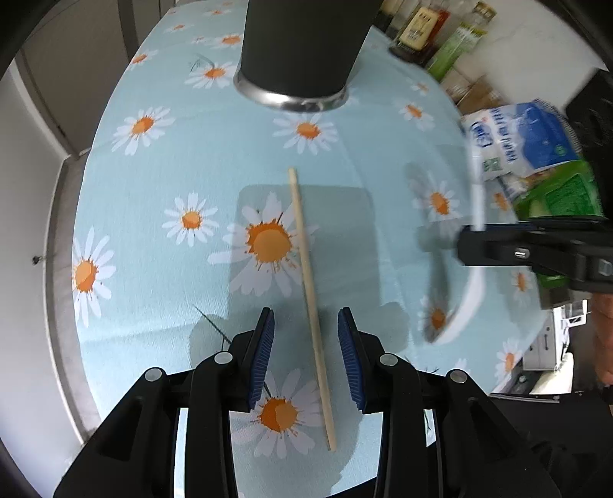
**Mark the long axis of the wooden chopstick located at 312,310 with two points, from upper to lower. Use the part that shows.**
292,167 and 333,451

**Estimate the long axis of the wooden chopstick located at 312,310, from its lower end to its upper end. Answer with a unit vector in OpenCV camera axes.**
(-0.14, -0.95, 0.27)

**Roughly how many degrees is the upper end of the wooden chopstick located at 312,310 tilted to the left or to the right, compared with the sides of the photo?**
8° left

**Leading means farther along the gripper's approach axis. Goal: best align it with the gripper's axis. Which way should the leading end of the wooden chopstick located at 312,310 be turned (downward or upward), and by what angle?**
turn it 60° down

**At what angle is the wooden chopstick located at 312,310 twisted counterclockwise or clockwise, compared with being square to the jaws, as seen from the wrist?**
9° CCW

